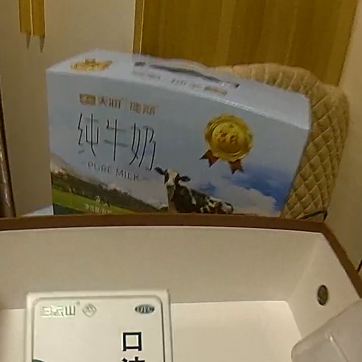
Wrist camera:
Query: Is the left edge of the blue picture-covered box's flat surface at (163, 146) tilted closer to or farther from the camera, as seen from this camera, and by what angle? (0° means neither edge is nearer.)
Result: farther from the camera by 20 deg
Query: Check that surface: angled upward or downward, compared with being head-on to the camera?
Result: downward
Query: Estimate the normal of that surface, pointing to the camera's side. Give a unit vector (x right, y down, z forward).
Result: (-0.29, 0.42, -0.86)
